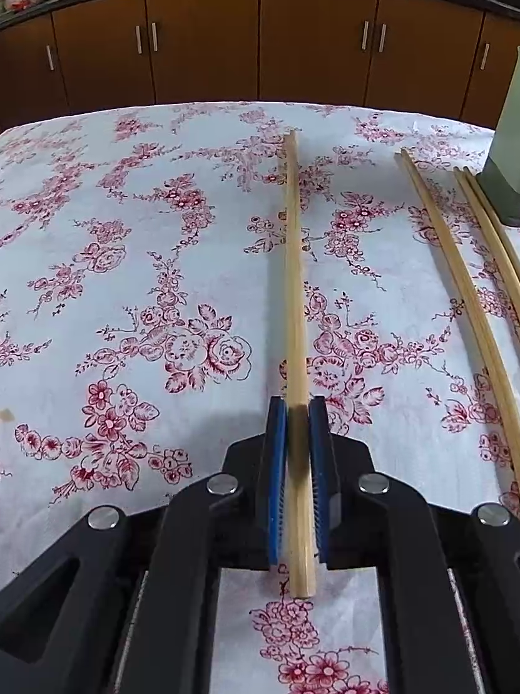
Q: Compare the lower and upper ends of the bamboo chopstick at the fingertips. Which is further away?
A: upper
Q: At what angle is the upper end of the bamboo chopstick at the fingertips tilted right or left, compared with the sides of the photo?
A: left by 1 degree
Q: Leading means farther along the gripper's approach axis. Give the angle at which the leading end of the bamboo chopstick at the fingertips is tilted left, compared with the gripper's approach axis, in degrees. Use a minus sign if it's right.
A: 1
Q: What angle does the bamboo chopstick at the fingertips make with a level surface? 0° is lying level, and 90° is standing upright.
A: 0 degrees
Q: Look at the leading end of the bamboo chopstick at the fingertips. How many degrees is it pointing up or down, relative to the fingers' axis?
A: up by 37 degrees
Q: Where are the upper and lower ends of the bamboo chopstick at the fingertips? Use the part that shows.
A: (291,131) and (302,597)
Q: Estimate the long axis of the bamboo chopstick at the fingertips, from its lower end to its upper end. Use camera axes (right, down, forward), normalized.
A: x=0.03, y=-0.84, z=0.54
